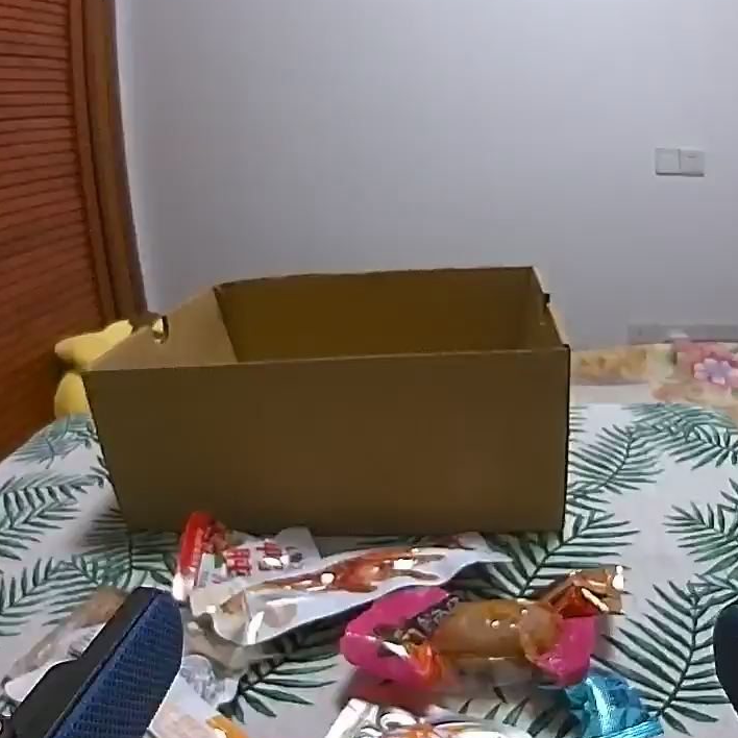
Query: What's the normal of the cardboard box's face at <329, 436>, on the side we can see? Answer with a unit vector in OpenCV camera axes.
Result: (-0.15, 0.39, -0.91)
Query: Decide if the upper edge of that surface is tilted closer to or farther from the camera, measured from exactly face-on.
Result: closer
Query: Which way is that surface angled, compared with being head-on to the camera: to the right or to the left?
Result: left
